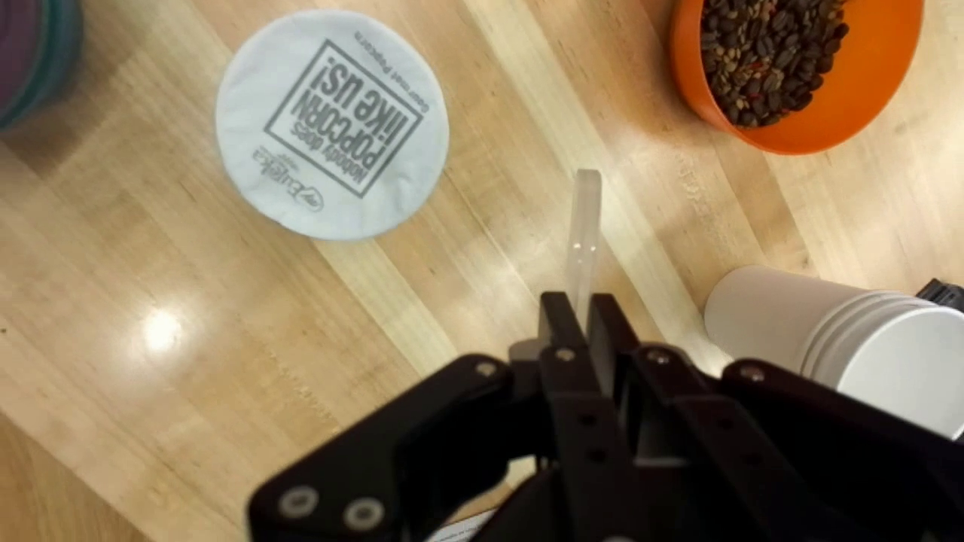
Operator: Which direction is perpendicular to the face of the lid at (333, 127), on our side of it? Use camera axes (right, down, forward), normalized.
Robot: x=0.26, y=0.29, z=-0.92
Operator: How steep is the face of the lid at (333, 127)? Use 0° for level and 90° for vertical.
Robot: 5 degrees.
